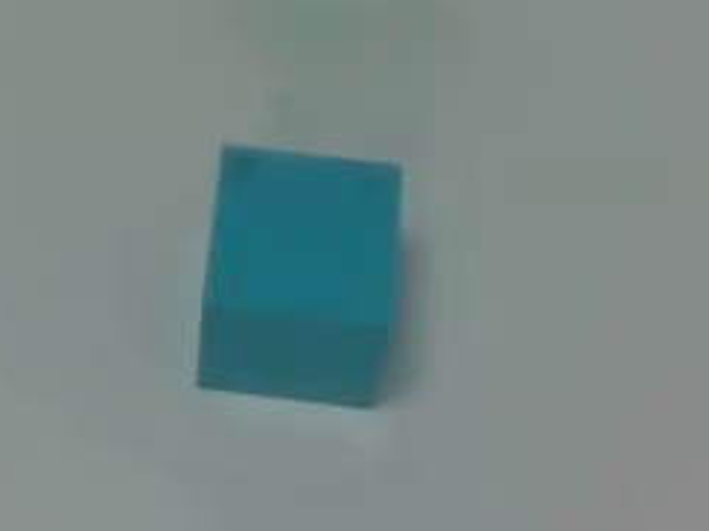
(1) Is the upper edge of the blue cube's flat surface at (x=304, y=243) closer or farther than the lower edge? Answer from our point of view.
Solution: Farther
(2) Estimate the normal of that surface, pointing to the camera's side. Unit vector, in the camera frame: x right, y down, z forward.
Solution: [0.11, -0.48, -0.87]
